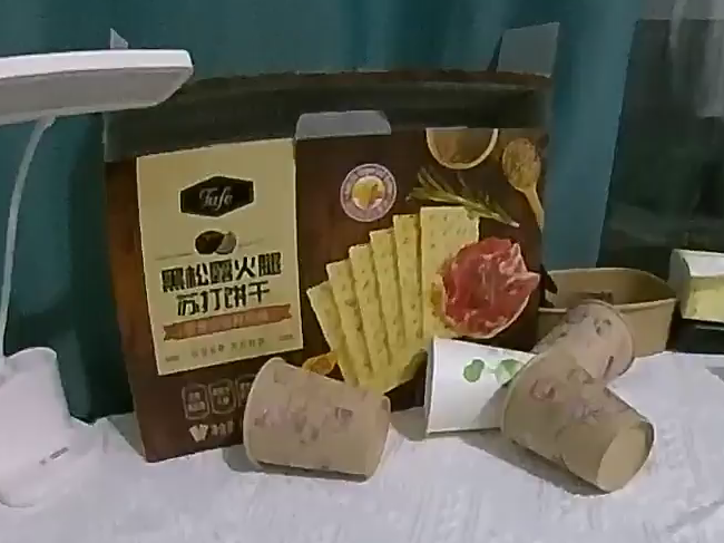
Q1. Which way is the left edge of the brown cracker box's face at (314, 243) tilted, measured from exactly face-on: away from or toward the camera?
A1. toward

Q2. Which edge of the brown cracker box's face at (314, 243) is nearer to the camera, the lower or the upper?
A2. the upper edge

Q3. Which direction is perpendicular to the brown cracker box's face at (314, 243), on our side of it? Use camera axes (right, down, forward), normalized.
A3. [0.25, 0.22, -0.94]

